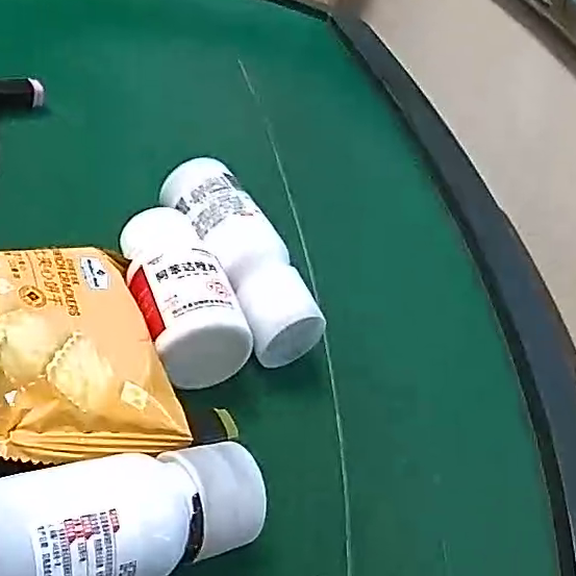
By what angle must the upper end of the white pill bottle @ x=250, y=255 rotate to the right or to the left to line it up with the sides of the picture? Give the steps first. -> Ends: upper x=188, y=160; lower x=303, y=355
Result: Turn it 31 deg right
